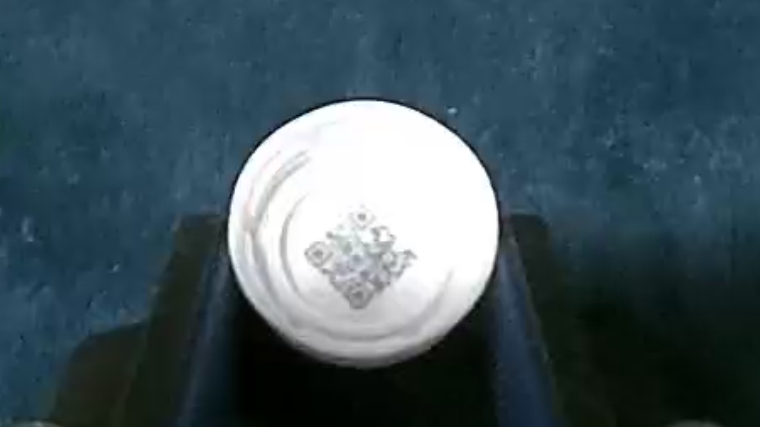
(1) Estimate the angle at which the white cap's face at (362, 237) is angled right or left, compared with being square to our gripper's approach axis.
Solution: left by 8 degrees
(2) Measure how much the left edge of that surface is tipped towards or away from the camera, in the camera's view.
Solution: away by 6 degrees
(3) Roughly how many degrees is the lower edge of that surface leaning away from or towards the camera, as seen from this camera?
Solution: towards by 10 degrees
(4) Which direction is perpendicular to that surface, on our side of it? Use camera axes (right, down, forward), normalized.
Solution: [-0.08, -0.19, -0.98]
